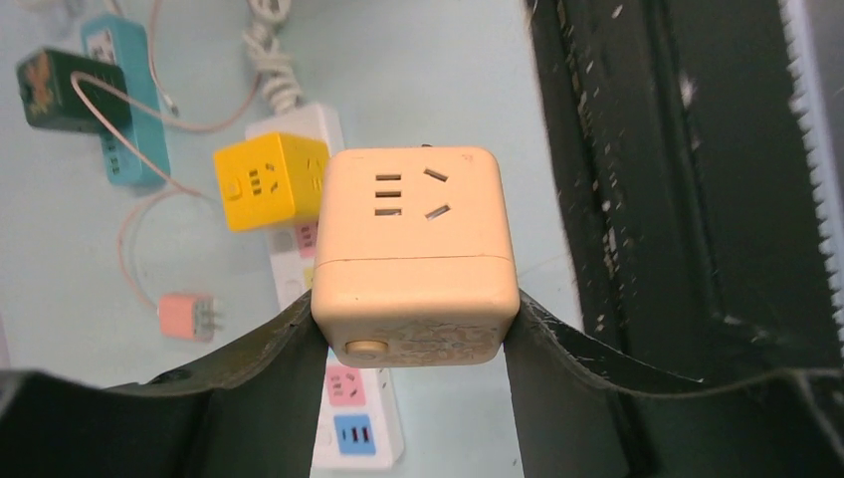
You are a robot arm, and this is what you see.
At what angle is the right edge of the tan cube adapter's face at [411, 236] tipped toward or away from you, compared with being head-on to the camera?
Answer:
1° toward me
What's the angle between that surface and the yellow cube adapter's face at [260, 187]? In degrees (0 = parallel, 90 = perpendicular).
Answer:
39°
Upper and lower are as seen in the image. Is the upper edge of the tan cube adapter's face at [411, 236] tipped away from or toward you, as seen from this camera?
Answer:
Away from me
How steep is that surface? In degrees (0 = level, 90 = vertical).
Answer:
39°
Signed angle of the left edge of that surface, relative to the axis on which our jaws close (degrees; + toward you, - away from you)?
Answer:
1
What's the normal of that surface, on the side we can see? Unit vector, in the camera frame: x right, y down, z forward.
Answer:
[0.00, -0.49, -0.87]
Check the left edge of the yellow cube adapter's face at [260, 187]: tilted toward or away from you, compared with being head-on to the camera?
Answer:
Away from me
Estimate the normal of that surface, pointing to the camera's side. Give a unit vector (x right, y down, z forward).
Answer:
[-0.33, 0.09, -0.94]
